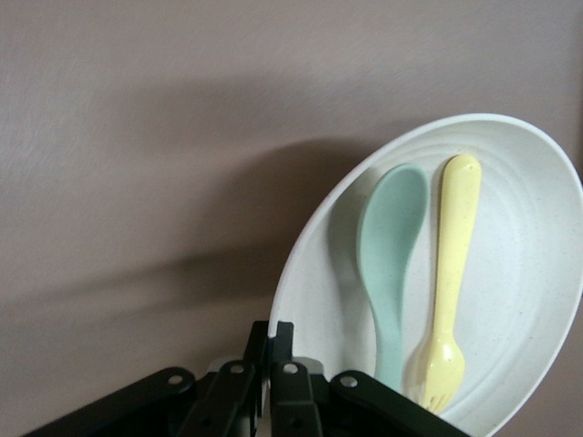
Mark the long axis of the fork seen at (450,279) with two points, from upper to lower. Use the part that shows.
(462,155) and (436,413)

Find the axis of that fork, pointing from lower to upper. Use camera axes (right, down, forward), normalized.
(-0.01, -0.97, -0.23)

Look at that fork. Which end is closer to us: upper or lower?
upper

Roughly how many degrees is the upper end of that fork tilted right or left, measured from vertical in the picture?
right by 6°

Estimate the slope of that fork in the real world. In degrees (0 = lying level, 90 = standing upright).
1°

